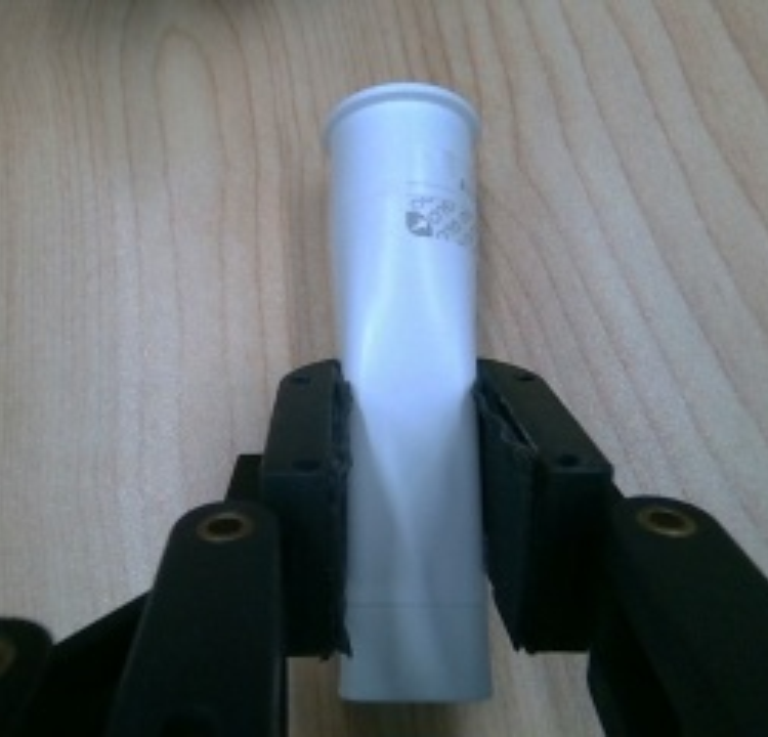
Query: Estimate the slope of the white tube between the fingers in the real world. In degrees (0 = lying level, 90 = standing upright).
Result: 4°
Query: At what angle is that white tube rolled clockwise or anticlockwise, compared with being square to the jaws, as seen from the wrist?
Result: 3° anticlockwise
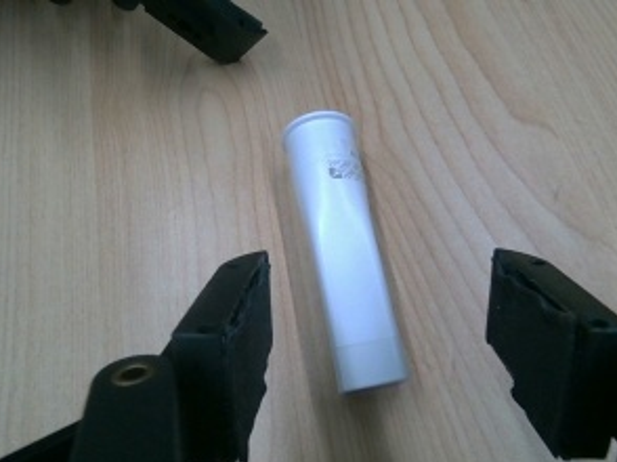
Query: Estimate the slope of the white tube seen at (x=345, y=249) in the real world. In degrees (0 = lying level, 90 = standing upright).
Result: 3°
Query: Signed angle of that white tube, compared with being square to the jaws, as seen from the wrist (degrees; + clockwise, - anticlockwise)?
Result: -16
